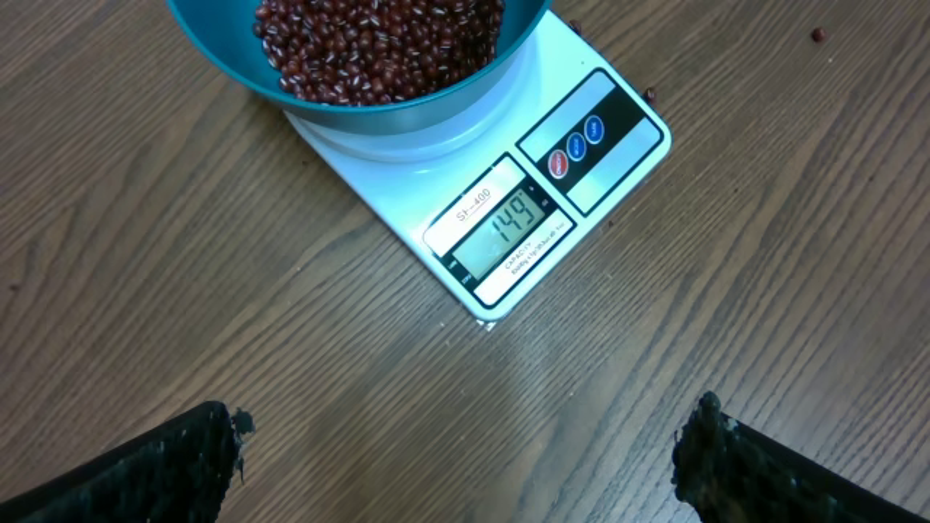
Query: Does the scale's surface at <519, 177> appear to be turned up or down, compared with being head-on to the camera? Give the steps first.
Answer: Normal (right, down, forward): x=0.05, y=-0.09, z=-0.99
Result: up
